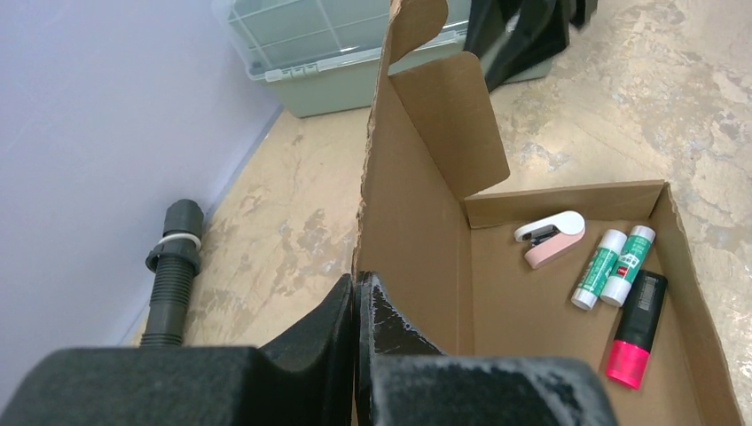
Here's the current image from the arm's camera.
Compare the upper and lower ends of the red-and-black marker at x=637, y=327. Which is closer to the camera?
Lower
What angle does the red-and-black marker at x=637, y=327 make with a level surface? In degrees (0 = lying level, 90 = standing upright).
1 degree
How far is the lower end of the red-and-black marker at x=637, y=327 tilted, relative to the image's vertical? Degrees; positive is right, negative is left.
-15
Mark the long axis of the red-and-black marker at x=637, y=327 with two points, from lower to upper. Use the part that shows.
x=622, y=383 and x=652, y=272
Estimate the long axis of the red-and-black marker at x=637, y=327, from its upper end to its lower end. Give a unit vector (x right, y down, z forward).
(-0.44, 0.85, -0.28)
